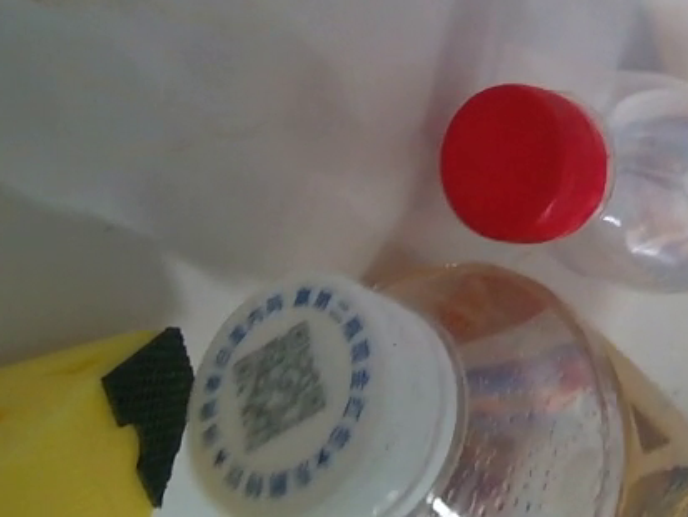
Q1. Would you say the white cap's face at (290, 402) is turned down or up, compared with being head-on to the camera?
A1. up

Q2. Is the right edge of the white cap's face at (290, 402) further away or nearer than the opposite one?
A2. nearer

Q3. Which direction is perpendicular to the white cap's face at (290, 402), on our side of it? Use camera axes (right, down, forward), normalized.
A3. (-0.52, -0.35, -0.78)

